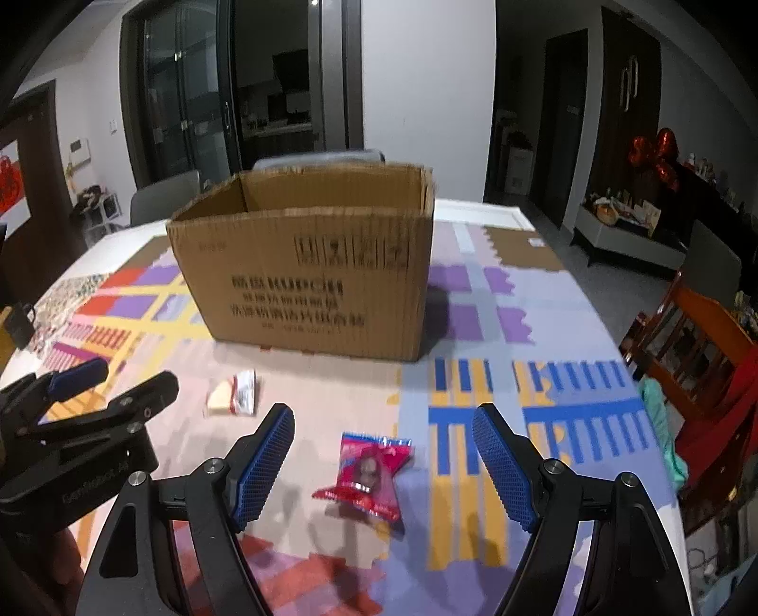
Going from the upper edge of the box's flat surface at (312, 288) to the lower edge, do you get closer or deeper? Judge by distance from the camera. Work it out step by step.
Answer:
Normal (right, down, forward): x=-0.14, y=0.66, z=-0.74
Result: Deeper.
